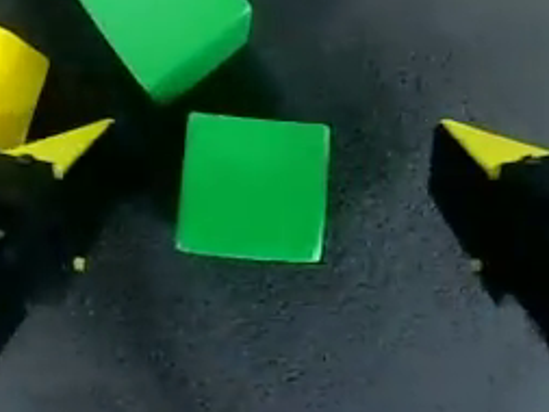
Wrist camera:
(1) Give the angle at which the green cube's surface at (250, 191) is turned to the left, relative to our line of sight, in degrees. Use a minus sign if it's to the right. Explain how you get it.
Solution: Normal (right, down, forward): x=0.08, y=0.07, z=-0.99
Result: -2
